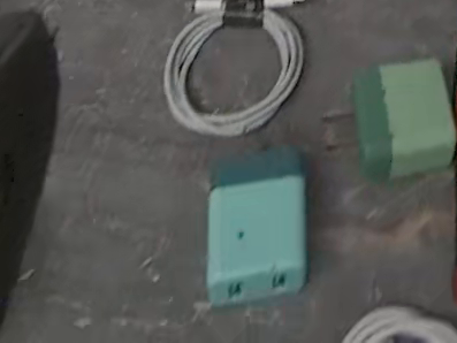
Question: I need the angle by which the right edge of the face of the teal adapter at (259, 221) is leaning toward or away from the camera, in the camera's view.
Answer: 3 degrees toward

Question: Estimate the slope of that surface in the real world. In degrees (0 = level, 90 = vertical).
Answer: 3 degrees

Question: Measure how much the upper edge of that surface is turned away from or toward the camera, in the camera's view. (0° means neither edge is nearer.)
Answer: 22 degrees away

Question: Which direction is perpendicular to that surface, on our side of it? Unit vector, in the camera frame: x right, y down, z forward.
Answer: x=-0.07, y=-0.41, z=-0.91

